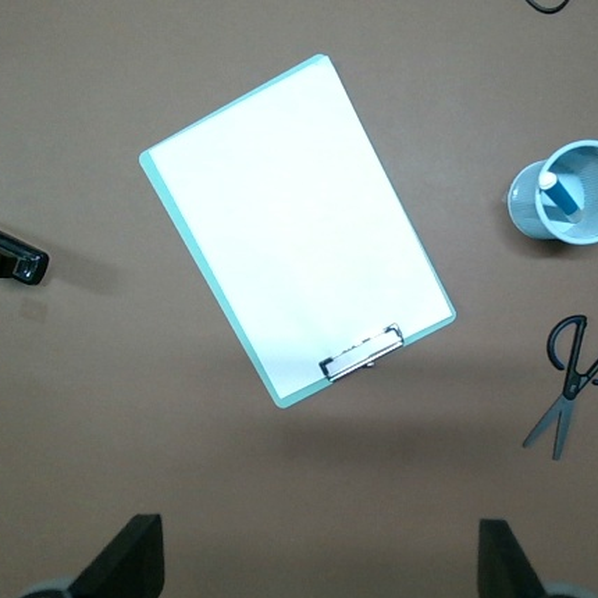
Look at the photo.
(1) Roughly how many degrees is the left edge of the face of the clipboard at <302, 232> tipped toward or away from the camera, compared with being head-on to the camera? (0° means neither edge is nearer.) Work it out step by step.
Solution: Normal (right, down, forward): (-0.12, 0.07, -0.99)
Result: Away by 7 deg
